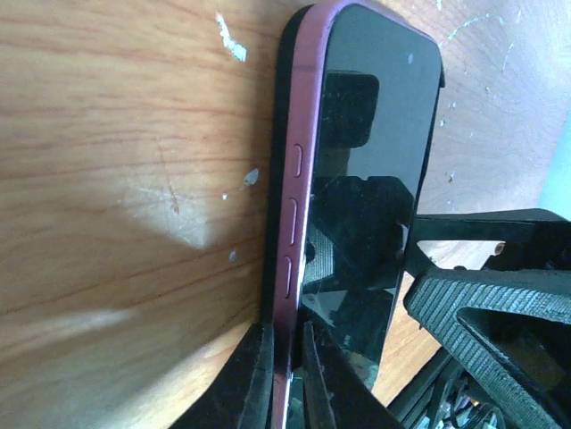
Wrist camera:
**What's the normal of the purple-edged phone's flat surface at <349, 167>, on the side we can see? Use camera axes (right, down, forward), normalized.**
x=0.70, y=0.26, z=-0.66

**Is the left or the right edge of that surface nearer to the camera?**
left

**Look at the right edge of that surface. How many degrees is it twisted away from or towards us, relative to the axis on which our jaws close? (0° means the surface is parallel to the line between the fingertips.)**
away by 45°

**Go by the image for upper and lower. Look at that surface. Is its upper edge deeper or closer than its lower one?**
closer

